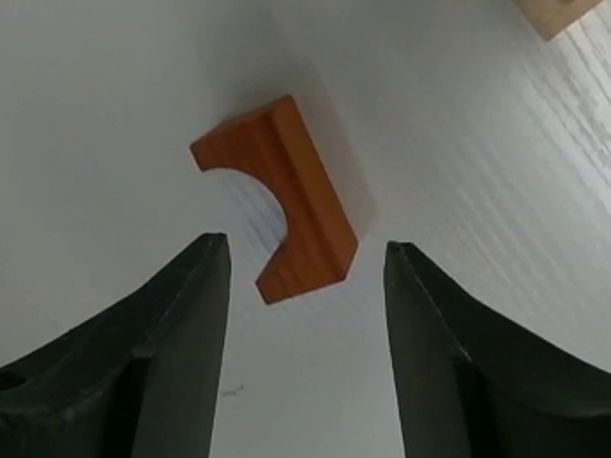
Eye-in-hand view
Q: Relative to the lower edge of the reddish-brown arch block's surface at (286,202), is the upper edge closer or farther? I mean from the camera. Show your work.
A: Normal (right, down, forward): [-0.20, 0.35, -0.91]
Result: Closer
